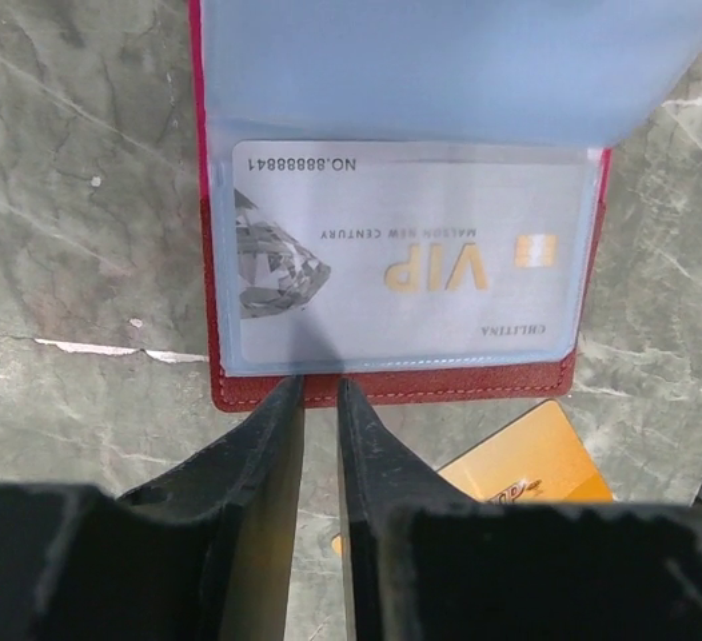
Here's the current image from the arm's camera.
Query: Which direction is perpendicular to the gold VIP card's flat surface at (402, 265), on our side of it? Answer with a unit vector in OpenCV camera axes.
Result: (0.15, 0.35, -0.93)
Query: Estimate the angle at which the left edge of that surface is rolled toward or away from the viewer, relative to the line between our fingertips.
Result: 8 degrees toward
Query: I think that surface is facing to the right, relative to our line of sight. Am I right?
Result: Yes
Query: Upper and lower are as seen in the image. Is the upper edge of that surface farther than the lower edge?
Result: No
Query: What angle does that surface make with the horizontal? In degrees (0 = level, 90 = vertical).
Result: 2 degrees
